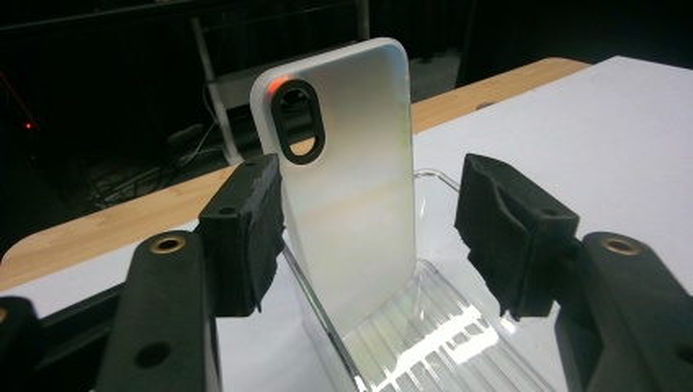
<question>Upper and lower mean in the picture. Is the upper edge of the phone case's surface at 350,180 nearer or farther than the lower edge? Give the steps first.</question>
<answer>Normal (right, down, forward): [0.59, 0.37, -0.71]
Result: Nearer.</answer>
